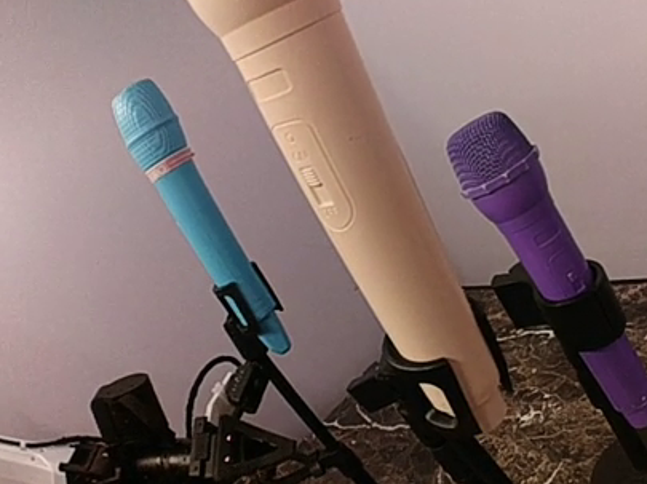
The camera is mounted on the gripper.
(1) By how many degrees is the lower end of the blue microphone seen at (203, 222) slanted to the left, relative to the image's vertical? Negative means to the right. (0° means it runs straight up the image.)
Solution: -33
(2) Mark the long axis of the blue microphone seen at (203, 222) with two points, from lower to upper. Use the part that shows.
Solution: (292, 347) and (124, 89)
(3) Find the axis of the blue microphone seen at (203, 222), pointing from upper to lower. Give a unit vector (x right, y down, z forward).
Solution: [0.53, 0.81, 0.26]
